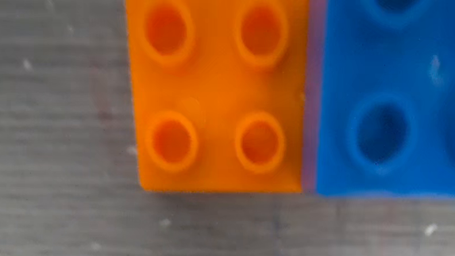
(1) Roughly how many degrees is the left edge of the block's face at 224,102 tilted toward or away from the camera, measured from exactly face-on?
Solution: away from the camera by 4 deg
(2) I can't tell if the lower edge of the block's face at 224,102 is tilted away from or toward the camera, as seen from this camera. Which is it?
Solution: toward the camera
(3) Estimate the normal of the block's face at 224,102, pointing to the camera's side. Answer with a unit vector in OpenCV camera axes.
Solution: x=-0.06, y=-0.11, z=-0.99
